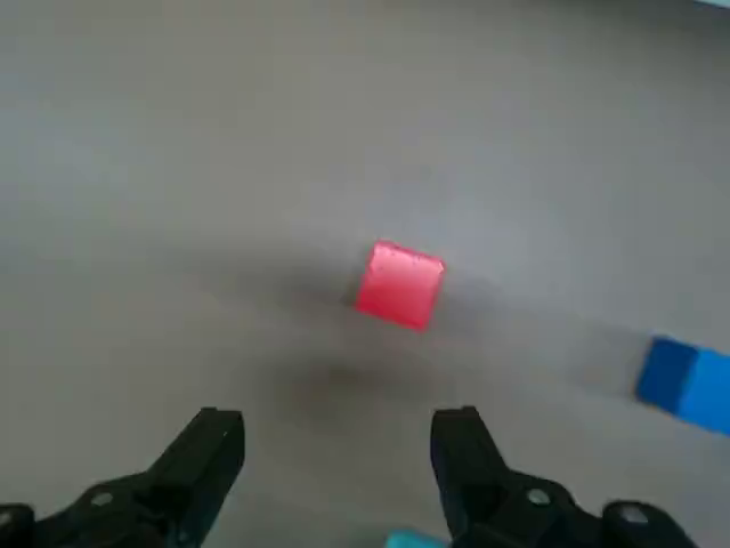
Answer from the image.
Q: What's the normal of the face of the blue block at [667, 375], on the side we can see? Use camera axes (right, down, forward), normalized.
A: [-0.95, -0.30, 0.06]
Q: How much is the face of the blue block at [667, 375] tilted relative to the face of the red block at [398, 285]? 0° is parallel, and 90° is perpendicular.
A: 90°
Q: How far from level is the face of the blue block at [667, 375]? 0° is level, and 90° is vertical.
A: 90°
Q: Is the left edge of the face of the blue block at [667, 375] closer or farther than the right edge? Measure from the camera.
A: farther
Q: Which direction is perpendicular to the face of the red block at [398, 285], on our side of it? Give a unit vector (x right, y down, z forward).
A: [-0.08, 0.04, -1.00]
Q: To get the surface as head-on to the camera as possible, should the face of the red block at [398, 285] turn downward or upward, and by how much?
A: turn it upward by 4°
